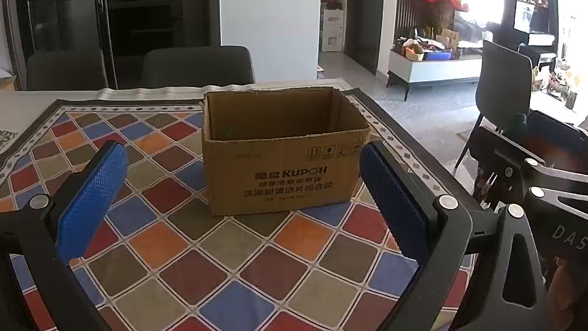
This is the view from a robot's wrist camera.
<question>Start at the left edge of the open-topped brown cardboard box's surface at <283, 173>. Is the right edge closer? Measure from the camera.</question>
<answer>no</answer>
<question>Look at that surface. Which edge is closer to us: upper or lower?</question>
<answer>the upper edge</answer>
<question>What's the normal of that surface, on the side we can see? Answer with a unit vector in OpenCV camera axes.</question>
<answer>x=0.22, y=0.65, z=-0.73</answer>
